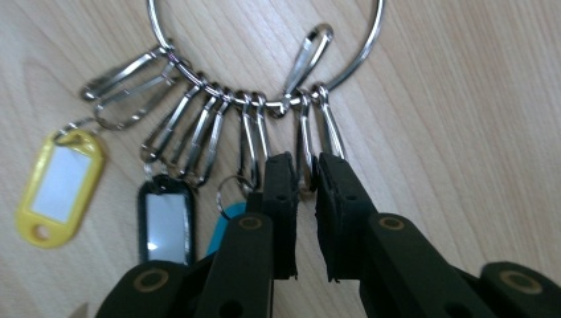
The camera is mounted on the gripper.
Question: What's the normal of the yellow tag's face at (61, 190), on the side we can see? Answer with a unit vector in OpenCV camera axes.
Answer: [0.09, 0.10, -0.99]

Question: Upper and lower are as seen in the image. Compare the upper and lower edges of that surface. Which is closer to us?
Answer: Upper.

